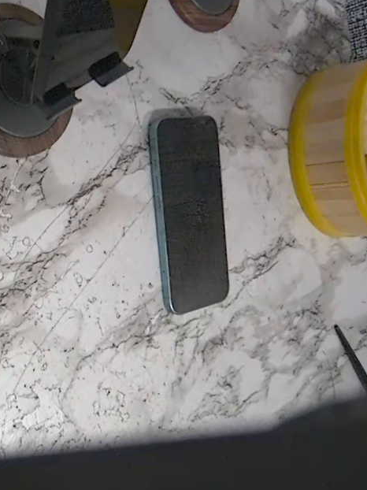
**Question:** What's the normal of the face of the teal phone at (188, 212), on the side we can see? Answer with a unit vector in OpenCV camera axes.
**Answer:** x=0.74, y=0.04, z=-0.68

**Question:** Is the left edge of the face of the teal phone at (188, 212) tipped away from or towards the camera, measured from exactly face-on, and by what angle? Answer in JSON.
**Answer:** {"direction": "towards", "degrees": 48}

